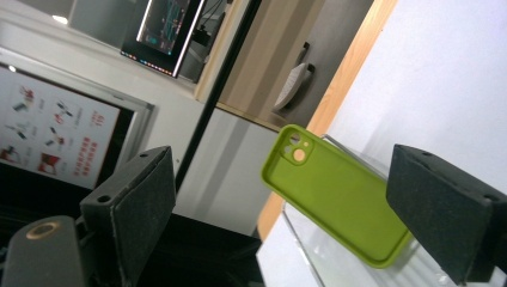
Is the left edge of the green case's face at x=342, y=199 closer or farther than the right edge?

farther

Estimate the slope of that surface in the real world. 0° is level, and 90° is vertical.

40°

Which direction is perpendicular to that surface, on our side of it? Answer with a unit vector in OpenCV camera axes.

[-0.56, -0.03, -0.83]

